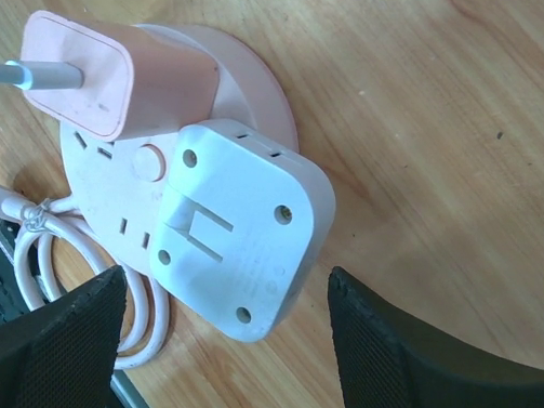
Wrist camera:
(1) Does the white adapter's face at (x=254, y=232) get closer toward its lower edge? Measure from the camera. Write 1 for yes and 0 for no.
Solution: 0
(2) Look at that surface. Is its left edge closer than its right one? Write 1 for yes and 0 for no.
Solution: 0
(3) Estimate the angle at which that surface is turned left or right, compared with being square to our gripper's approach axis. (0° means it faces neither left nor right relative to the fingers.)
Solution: Left by 35 degrees.
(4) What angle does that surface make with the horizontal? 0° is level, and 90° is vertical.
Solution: 2 degrees.
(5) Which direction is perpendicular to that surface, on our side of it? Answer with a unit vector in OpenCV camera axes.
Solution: x=-0.48, y=0.28, z=-0.83
